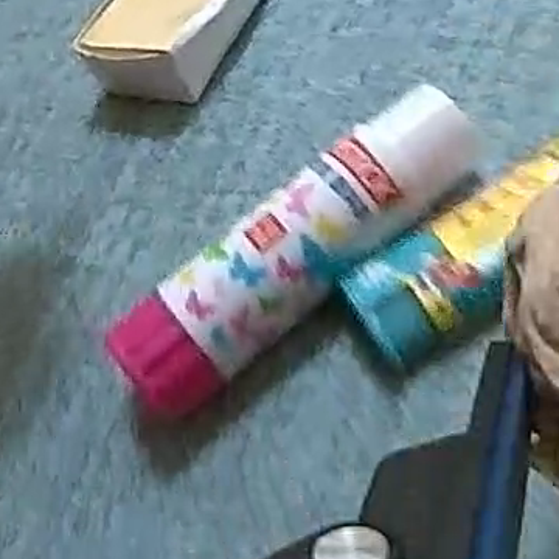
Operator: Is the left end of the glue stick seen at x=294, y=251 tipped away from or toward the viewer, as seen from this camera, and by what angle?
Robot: Toward the viewer by 6 degrees
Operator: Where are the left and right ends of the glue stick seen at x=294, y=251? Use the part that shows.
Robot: x=131, y=396 and x=461, y=108
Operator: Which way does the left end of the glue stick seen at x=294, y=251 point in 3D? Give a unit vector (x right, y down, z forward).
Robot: x=-0.75, y=0.65, z=-0.07
